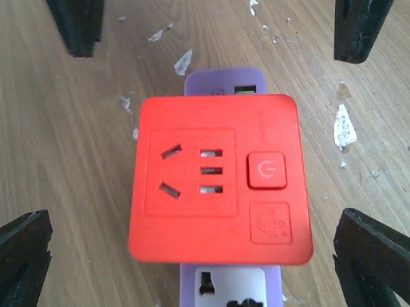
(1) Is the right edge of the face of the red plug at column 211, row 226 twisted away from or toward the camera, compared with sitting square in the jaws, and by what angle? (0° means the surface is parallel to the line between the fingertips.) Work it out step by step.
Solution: Normal (right, down, forward): x=-0.07, y=-0.28, z=-0.96
Line between the fingertips: x=1.00, y=-0.02, z=0.04
Result: 6 degrees toward.
